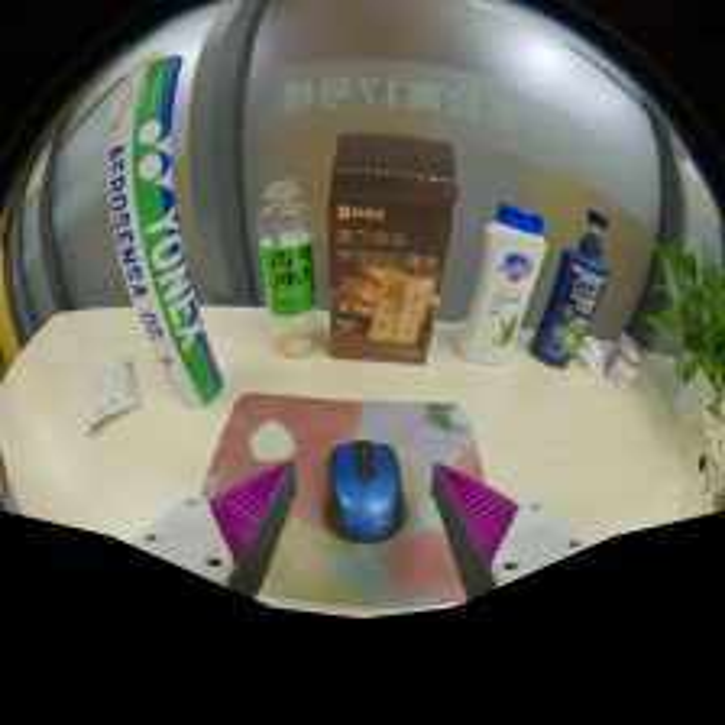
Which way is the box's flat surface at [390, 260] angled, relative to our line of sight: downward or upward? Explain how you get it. Normal (right, down, forward): (-0.07, 0.66, -0.75)
Result: Downward
